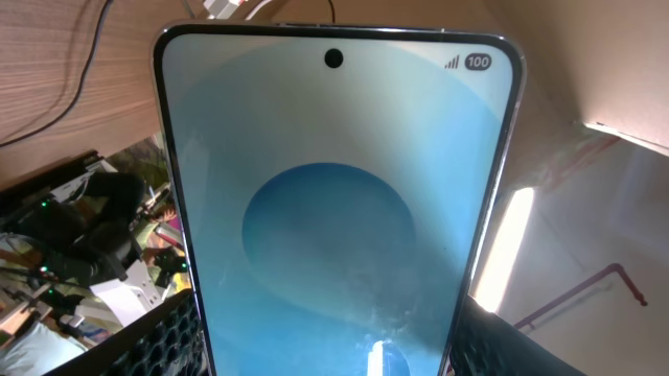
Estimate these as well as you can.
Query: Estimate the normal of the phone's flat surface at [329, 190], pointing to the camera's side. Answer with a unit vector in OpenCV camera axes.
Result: [-0.03, 0.38, -0.92]
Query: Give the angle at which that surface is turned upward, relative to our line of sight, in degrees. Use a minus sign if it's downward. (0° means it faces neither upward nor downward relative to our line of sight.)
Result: -23
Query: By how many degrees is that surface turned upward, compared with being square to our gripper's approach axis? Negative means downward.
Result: 4
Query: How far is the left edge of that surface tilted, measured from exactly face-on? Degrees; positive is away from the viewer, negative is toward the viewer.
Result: 3
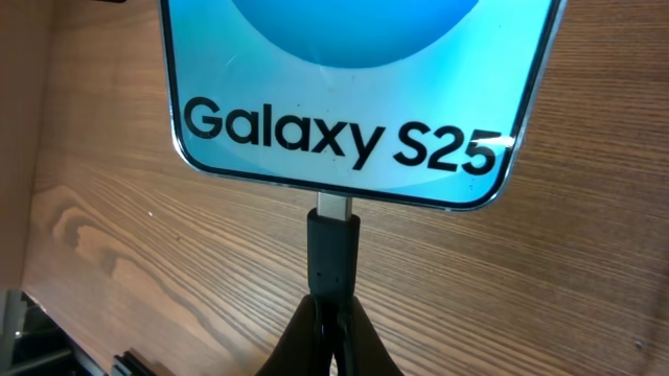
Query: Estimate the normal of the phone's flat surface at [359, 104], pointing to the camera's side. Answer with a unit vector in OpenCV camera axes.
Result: [-0.20, 0.37, -0.91]
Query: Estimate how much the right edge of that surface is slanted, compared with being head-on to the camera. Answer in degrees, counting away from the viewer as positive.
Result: -8
